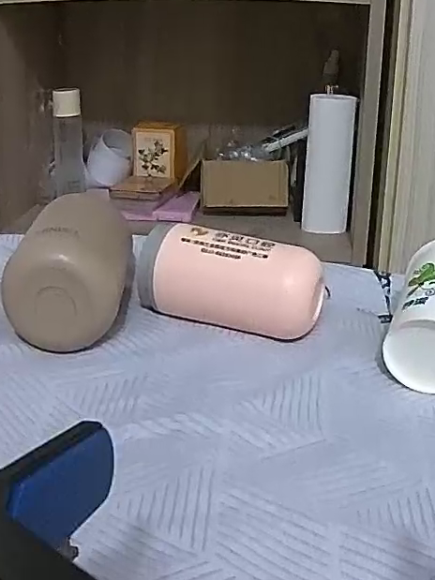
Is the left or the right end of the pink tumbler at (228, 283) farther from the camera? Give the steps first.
Ends: right (324, 307); left (132, 257)
Axis, left to right (right, down, forward): x=0.93, y=0.24, z=-0.27
Result: Left.
